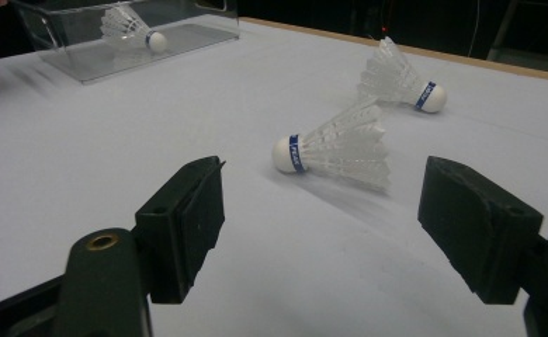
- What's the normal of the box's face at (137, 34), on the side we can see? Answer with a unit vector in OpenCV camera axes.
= x=0.71, y=0.48, z=-0.51
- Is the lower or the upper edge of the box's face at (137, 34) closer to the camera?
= The upper edge.
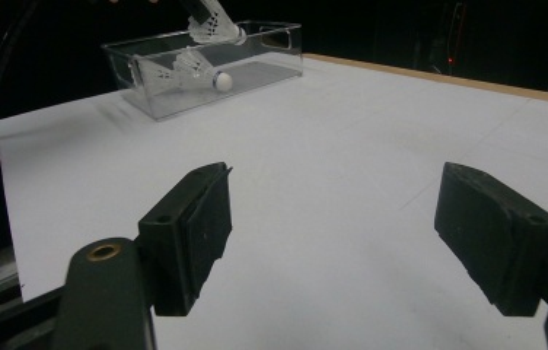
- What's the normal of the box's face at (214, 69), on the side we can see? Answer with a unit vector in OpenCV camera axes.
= x=0.59, y=0.46, z=-0.67
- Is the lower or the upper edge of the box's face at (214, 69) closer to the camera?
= The upper edge.
